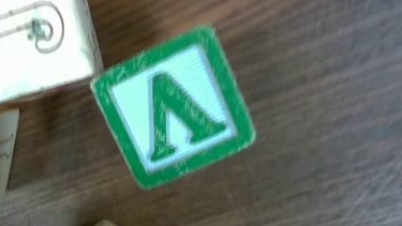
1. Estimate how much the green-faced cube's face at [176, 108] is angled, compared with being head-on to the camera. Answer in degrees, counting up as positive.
-3
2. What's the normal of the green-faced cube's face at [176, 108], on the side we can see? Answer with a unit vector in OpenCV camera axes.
x=0.16, y=0.07, z=-0.98
